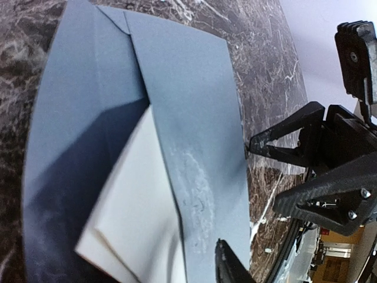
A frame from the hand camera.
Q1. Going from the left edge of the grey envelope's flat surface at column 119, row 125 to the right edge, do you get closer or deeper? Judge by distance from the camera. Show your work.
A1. Normal (right, down, forward): [0.73, -0.04, -0.69]
Result: deeper

